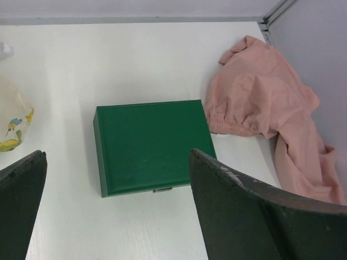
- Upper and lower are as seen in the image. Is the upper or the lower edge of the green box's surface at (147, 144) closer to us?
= the lower edge
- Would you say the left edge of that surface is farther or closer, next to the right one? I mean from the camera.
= closer
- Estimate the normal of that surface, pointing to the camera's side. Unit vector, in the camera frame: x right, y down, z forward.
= [0.39, -0.32, -0.87]
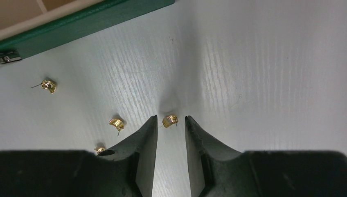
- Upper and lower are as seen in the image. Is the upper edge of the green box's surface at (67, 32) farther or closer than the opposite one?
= closer
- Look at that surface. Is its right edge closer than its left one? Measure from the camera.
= no
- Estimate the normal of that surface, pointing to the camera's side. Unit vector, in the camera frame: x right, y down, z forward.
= [0.30, 0.90, 0.31]
